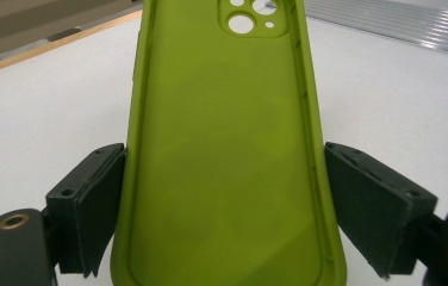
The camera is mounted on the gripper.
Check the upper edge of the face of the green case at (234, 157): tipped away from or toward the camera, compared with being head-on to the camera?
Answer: Away.
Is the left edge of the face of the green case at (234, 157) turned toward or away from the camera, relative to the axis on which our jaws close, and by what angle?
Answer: Away by 1°.
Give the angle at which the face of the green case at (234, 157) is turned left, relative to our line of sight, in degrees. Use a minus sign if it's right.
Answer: -7
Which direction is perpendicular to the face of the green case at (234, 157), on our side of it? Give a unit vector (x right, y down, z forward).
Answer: x=0.09, y=-0.34, z=-0.94
